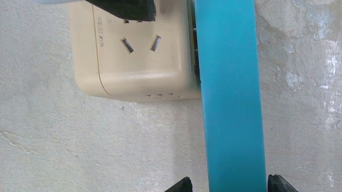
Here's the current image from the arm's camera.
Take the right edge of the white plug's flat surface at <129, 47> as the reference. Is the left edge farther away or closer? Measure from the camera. Farther away
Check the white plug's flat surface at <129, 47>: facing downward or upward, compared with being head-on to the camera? Upward
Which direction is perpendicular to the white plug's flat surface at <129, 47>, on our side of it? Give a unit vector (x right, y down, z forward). (-0.29, -0.08, -0.95)
